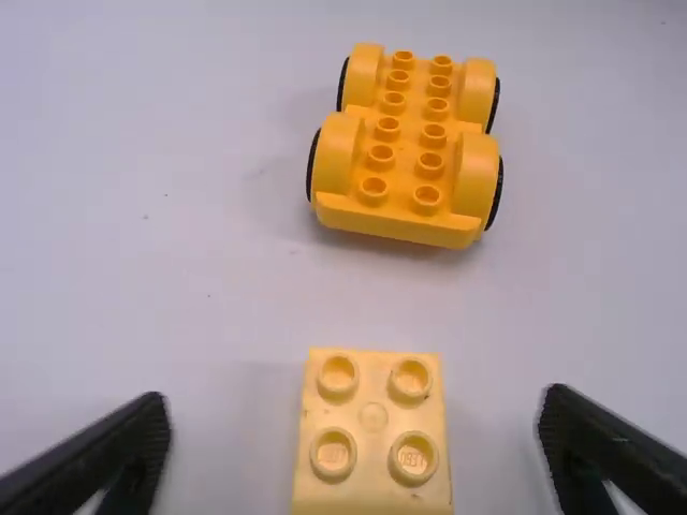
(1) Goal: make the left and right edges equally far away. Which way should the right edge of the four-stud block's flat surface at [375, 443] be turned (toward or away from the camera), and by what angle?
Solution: Turn it toward the camera by 4 degrees.
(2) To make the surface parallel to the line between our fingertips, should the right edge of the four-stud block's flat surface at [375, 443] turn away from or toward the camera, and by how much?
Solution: Turn it toward the camera by 2 degrees.
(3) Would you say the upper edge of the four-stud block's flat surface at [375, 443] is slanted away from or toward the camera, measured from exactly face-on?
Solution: Away.
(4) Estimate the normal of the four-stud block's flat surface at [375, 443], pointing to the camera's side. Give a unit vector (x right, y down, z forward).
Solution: [0.01, -0.57, -0.82]
